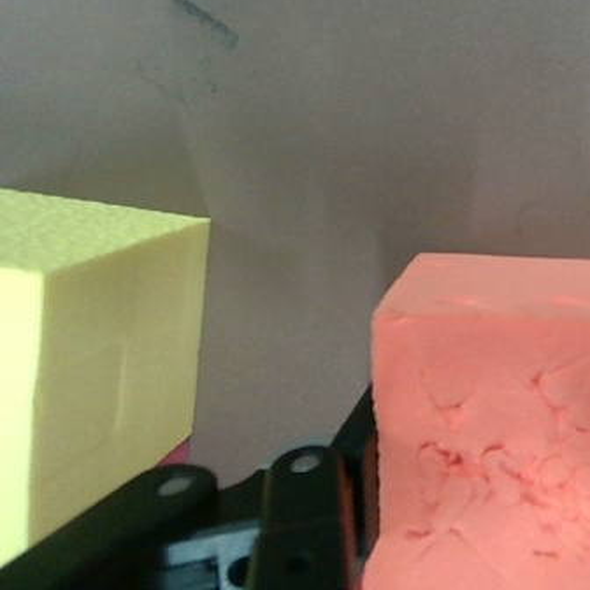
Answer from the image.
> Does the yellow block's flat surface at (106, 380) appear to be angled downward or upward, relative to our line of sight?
Down
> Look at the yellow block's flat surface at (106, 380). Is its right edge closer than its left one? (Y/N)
N
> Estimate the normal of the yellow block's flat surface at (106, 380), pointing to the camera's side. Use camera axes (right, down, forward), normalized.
(0.93, 0.16, -0.33)
